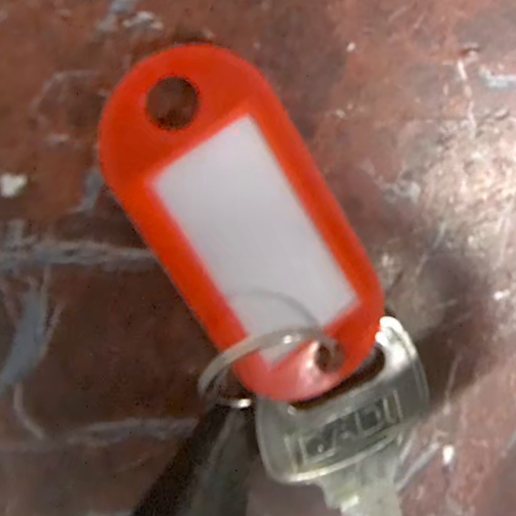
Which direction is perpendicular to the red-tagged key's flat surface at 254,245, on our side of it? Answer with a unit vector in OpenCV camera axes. (0.10, 0.41, -0.91)
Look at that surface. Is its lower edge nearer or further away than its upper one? Further away
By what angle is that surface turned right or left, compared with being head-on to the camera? 6° right
